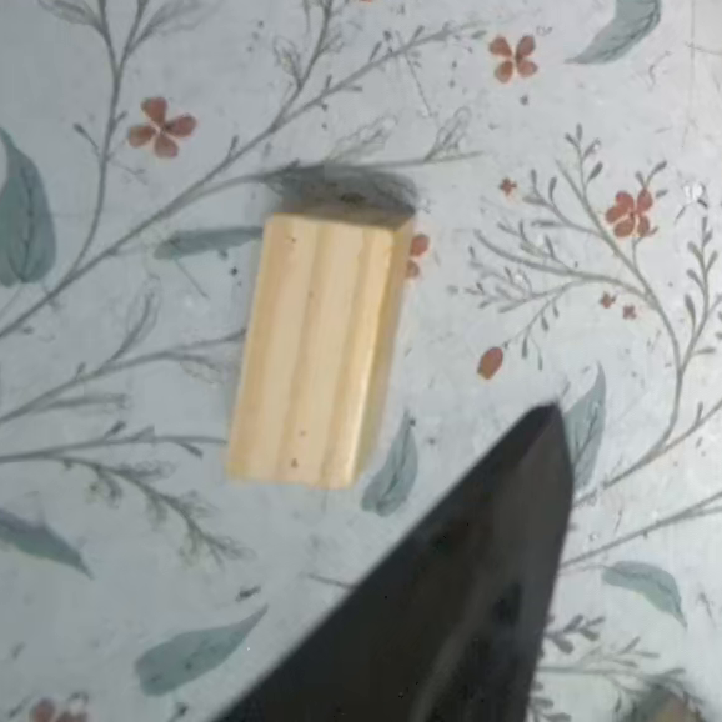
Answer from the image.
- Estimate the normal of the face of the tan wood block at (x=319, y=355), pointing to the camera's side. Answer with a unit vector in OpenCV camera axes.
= x=-0.33, y=0.38, z=-0.87
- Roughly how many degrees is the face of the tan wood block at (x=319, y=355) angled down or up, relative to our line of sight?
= 23° down.
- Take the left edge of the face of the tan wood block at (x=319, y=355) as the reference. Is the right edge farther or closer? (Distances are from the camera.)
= Closer.
